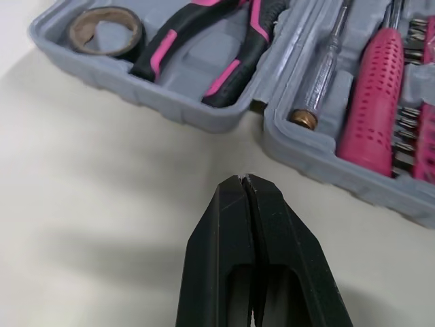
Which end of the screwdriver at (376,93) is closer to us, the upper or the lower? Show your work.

Ends: upper (393,0); lower (362,172)
Axis, lower to upper (right, down, forward): (0.39, -0.82, 0.42)
Result: Lower

